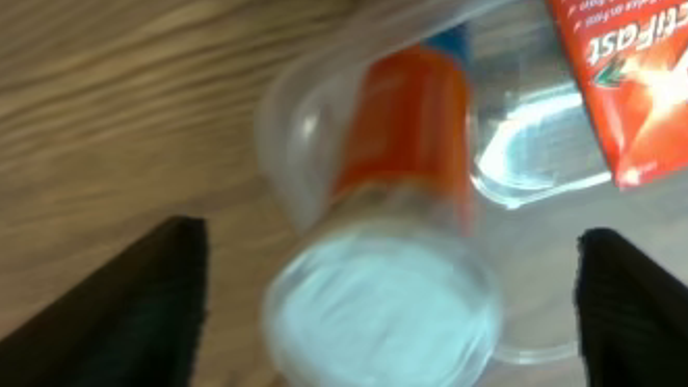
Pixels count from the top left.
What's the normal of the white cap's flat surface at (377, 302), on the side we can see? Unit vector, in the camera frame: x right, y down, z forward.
x=-0.12, y=0.60, z=-0.79
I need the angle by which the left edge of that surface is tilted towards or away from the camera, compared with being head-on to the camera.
7 deg away.
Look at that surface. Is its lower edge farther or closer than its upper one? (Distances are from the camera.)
Farther.
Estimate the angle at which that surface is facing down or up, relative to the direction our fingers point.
4 deg up.
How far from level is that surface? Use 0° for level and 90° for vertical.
1 deg.
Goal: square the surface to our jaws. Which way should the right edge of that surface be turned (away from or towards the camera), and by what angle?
Turn it 4 deg away from the camera.
